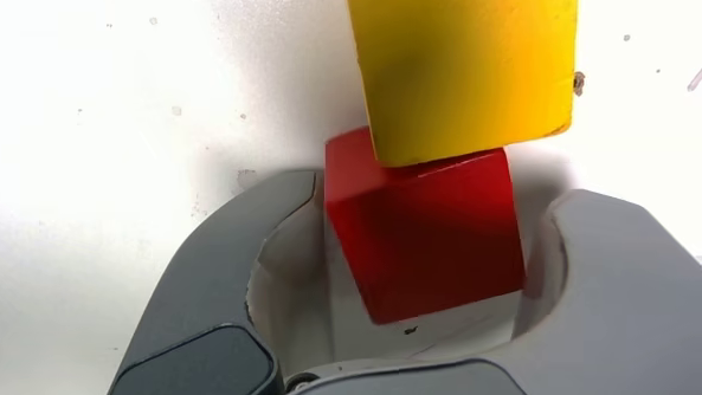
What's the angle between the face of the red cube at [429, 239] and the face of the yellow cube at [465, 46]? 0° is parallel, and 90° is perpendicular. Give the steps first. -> Normal (right, down, forward): x=0.01, y=0.43, z=-0.90
Other normal: x=0.01, y=0.45, z=-0.89
Result: 1°
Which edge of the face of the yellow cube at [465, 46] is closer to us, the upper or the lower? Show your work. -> Normal (right, down, forward): x=0.01, y=0.45, z=-0.89
Result: Upper
